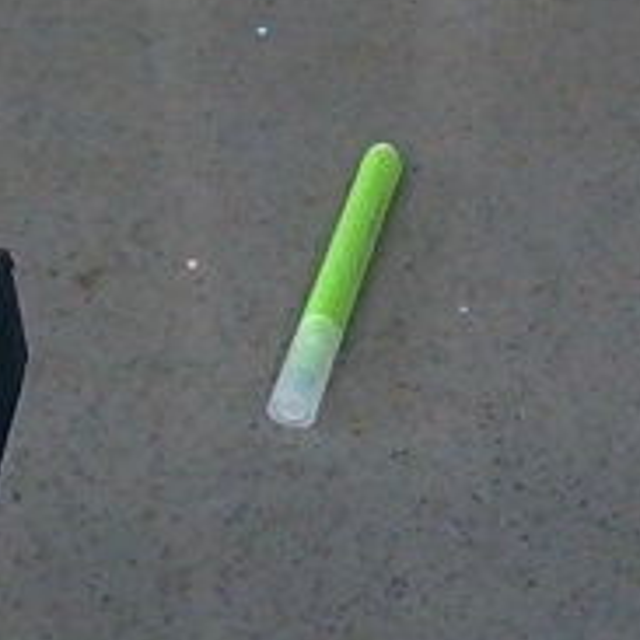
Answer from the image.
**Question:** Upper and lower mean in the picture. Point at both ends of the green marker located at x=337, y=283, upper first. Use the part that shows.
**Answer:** x=388, y=145 and x=285, y=426

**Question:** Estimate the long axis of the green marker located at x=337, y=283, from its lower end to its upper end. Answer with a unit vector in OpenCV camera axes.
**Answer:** x=0.26, y=-0.69, z=0.67

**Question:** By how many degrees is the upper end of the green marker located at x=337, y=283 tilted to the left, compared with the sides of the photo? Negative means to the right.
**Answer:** -20

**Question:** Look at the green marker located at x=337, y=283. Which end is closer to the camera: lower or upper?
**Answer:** The lower end.

